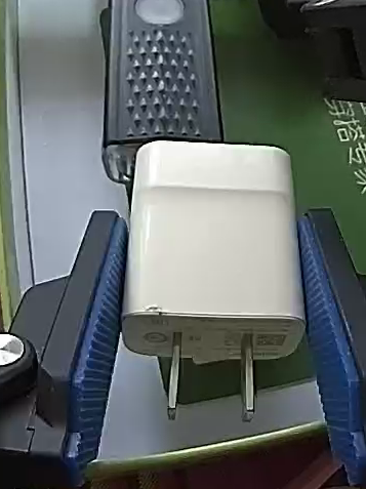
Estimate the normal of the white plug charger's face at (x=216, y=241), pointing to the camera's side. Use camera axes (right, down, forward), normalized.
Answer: x=0.05, y=-0.39, z=-0.92
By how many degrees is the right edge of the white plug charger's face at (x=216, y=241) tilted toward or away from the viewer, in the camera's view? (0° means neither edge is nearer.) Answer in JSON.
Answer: {"direction": "away", "degrees": 6}
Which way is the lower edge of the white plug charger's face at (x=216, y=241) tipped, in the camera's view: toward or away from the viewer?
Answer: toward
